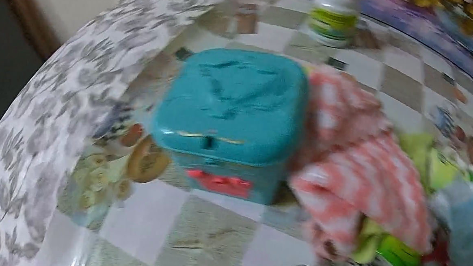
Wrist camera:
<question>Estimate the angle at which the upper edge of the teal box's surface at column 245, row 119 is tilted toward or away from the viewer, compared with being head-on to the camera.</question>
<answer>34 degrees away from the viewer</answer>
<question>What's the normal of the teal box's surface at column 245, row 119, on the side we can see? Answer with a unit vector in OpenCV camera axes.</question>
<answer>[-0.07, -0.51, -0.86]</answer>
